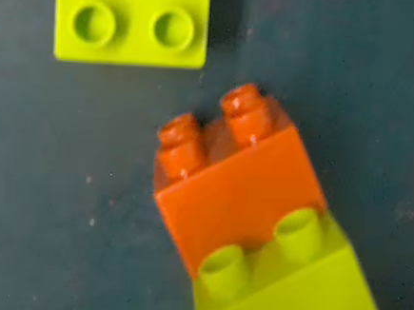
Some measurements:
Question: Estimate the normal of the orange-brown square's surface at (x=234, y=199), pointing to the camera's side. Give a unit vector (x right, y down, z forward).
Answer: x=0.06, y=0.31, z=-0.95

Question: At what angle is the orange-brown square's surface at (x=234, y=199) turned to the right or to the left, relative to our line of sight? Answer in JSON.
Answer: {"direction": "right", "degrees": 6}

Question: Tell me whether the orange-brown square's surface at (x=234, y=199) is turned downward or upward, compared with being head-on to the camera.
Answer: down

